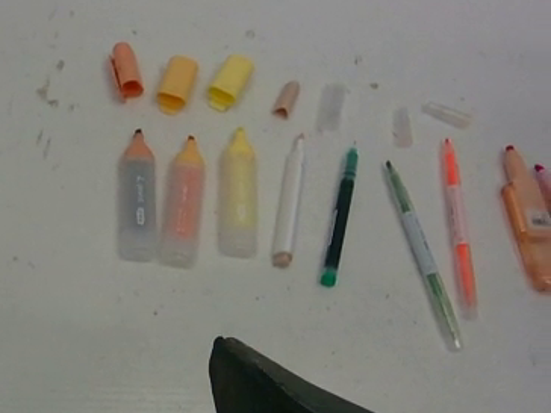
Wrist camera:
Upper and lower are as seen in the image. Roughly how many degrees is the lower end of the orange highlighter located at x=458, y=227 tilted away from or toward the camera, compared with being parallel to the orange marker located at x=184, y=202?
1 degree away from the camera

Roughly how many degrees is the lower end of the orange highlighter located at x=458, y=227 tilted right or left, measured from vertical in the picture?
8 degrees right

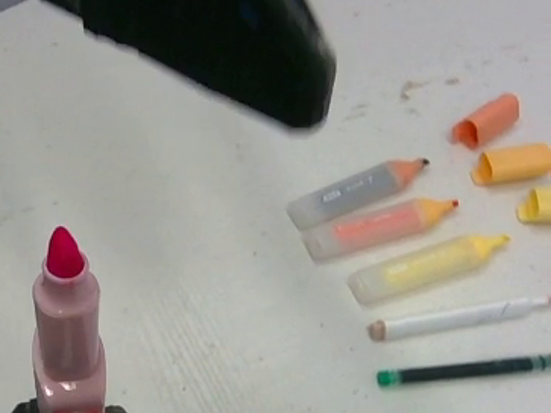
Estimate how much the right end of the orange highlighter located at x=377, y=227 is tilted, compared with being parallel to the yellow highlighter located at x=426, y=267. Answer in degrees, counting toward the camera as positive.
2

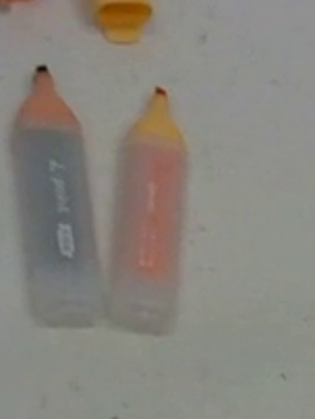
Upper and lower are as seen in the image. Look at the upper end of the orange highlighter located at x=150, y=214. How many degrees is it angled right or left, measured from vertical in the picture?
4 degrees right

